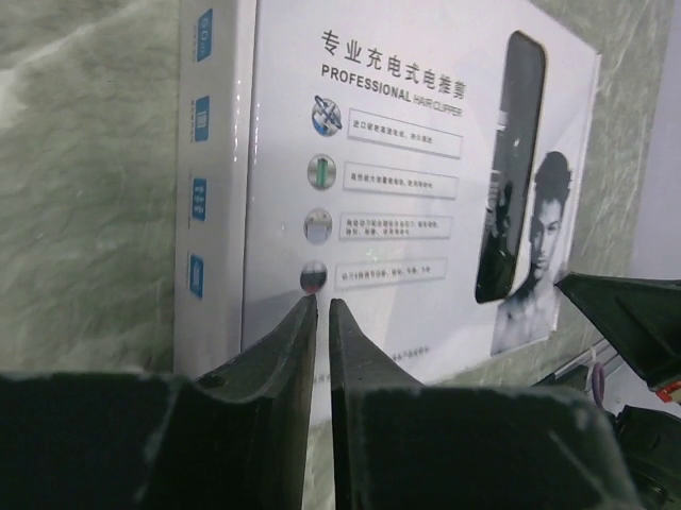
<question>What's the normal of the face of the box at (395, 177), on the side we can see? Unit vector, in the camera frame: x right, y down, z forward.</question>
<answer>x=0.63, y=0.18, z=-0.75</answer>
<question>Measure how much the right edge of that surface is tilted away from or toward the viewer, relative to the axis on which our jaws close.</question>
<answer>Away from the viewer by 40°.</answer>
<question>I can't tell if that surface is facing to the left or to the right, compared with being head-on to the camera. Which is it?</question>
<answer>To the right.</answer>
